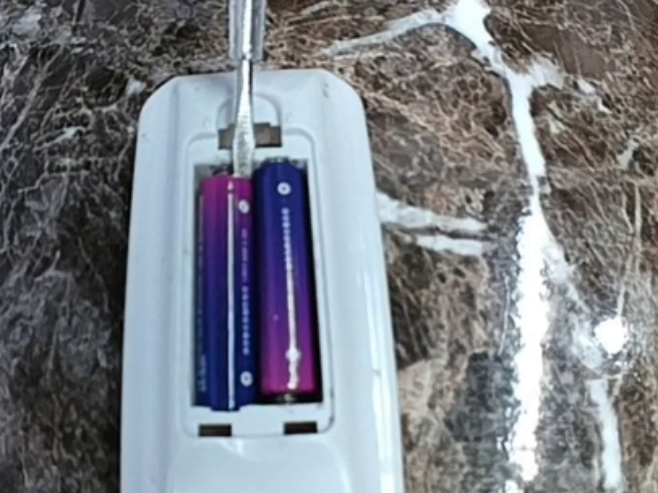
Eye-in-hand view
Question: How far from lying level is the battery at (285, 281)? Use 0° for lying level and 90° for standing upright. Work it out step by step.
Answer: Ends: upper (280, 160); lower (289, 401)
Axis, lower to upper (right, down, forward): (-0.06, -0.92, 0.38)
Up: (0.02, -0.37, -0.93)
Result: 1°

